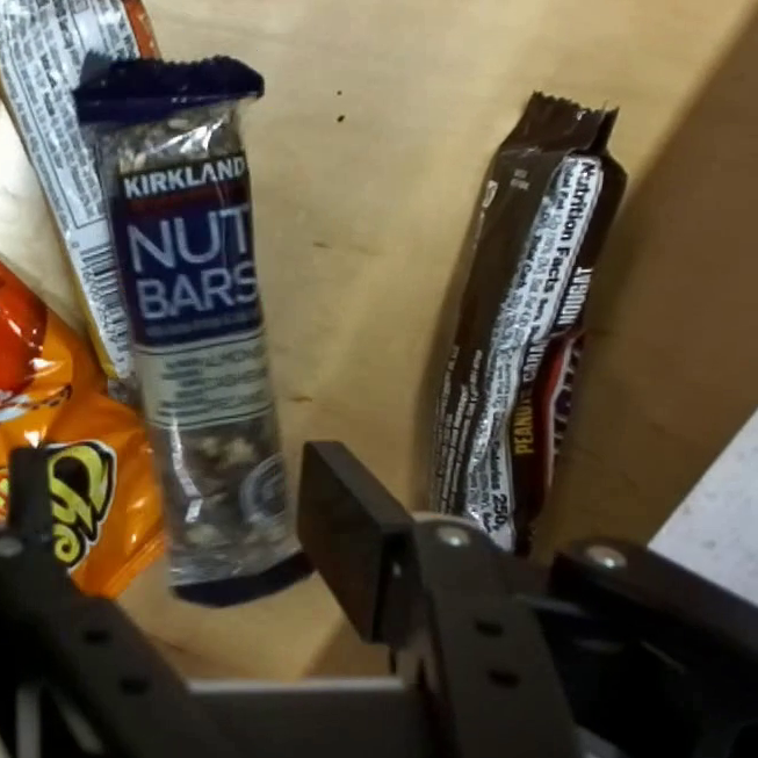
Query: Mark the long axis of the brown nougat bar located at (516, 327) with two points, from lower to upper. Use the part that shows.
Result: (479, 544) and (556, 92)
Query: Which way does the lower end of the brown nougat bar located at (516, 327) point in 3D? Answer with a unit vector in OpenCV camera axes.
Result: x=-0.10, y=0.96, z=0.25
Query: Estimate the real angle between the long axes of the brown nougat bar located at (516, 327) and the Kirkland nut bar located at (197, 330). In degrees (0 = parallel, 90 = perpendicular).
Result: 11 degrees.
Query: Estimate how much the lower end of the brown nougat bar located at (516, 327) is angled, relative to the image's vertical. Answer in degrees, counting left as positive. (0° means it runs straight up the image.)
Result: 10
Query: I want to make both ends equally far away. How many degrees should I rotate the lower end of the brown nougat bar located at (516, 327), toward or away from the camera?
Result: Turn it 11 degrees toward the camera.
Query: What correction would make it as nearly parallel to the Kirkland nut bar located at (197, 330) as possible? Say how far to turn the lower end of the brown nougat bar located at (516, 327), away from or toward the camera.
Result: Turn it 3 degrees away from the camera.
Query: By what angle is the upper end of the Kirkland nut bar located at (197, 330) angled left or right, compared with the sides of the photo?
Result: 9 degrees left.
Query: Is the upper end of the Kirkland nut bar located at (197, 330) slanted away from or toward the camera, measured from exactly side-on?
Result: Toward.
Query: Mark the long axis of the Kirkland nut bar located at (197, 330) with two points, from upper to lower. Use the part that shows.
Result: (153, 44) and (238, 605)
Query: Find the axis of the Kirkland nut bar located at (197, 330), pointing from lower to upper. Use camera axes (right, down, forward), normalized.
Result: x=-0.09, y=-0.96, z=-0.28
